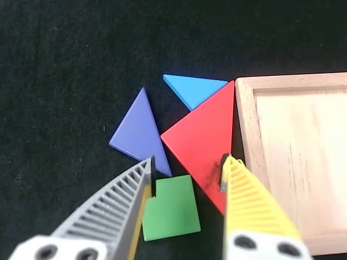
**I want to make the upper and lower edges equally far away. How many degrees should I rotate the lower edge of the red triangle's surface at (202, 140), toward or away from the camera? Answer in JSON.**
{"turn": "away", "degrees": 12}

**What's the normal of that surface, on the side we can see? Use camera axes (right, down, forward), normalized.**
[0.06, -0.24, -0.97]

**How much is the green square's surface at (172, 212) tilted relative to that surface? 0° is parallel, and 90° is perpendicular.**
1°

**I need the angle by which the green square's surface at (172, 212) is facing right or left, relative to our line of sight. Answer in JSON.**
{"direction": "right", "degrees": 2}

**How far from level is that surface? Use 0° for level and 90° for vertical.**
1°

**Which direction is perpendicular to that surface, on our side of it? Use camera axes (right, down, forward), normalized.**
[0.05, -0.24, -0.97]

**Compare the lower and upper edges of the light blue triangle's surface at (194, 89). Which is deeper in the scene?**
upper

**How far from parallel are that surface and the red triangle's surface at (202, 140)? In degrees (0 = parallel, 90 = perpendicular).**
2°

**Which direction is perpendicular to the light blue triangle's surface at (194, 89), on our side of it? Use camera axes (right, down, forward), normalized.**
[0.04, -0.21, -0.98]

